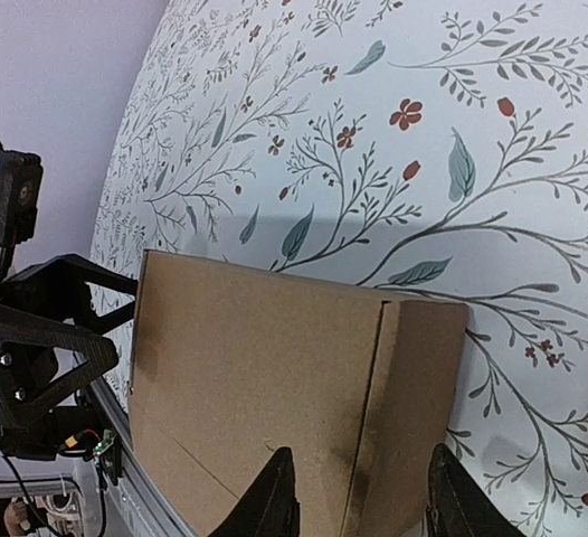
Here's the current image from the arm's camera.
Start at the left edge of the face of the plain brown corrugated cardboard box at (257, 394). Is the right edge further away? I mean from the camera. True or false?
False.
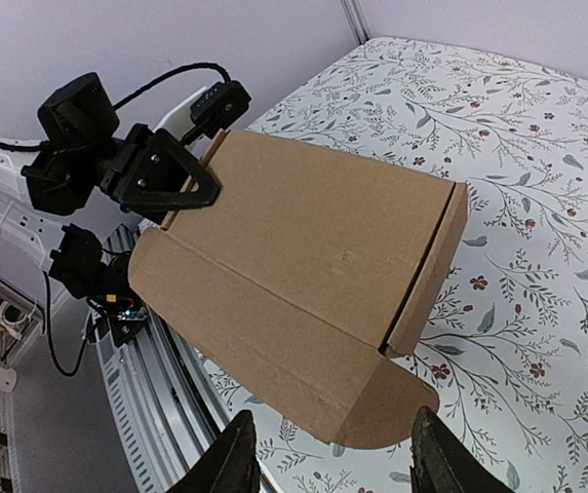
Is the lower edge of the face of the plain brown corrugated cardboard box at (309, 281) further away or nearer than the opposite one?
Nearer.
